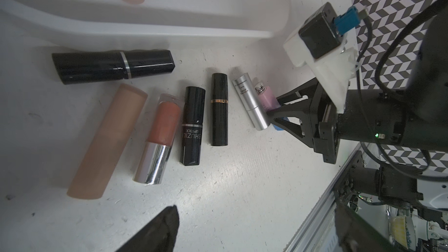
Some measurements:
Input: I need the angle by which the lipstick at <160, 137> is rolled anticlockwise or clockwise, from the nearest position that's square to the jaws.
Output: 12 deg clockwise
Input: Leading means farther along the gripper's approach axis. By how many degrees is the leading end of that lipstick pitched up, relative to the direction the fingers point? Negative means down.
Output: 50
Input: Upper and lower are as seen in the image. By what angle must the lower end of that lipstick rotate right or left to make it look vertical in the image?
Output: Turn it 15 deg right
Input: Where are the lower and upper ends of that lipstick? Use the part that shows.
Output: <148, 184> and <171, 95>
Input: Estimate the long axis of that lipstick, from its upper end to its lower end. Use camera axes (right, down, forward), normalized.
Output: x=-0.19, y=0.97, z=-0.14
